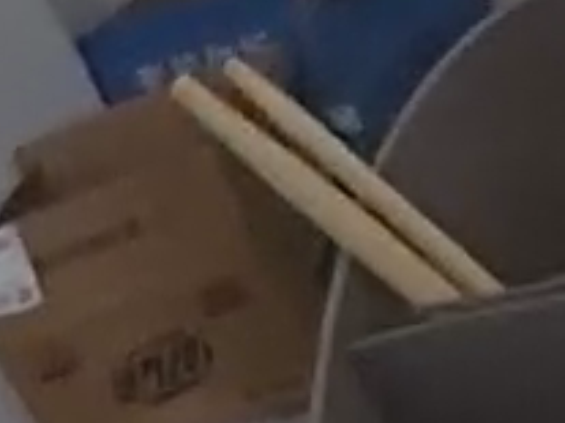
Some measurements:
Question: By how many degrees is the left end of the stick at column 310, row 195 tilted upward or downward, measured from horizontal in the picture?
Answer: up by 39 degrees

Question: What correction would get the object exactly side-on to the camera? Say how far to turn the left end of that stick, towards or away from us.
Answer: turn it towards us by 4 degrees

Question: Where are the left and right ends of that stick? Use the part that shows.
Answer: column 173, row 82 and column 449, row 307

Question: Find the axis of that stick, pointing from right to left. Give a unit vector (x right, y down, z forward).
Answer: [-0.78, -0.62, 0.07]

